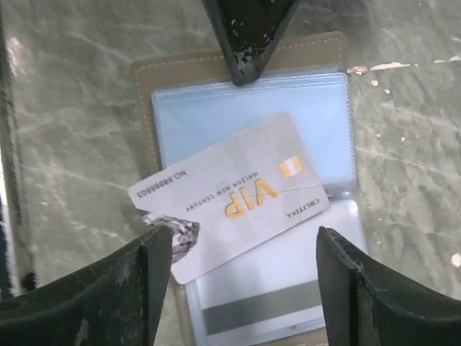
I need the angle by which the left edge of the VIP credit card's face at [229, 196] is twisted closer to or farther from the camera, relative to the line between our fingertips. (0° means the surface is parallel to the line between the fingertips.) closer by 10 degrees
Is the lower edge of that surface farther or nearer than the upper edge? farther
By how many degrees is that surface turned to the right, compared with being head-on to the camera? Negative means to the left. 5
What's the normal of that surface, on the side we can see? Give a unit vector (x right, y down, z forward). [0.09, 0.09, -0.99]
